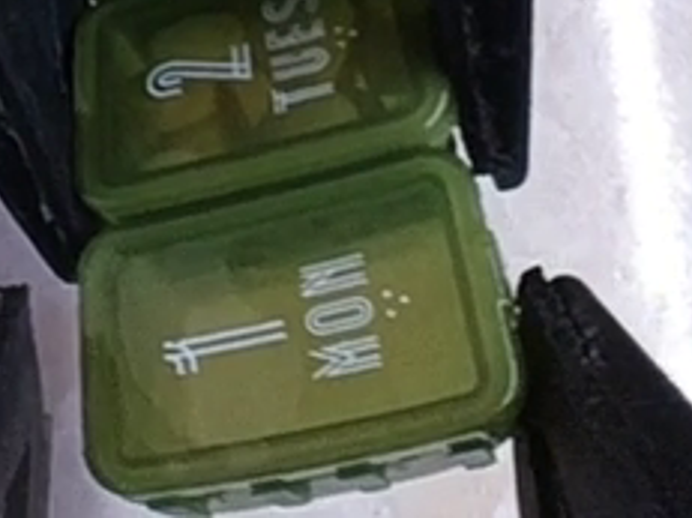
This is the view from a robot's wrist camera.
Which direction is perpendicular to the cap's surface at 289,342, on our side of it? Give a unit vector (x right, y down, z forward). (-0.21, -0.29, -0.93)
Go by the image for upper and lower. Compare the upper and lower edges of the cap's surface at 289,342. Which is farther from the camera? Upper
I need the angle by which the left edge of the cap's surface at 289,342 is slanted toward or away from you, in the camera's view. Away by 15 degrees
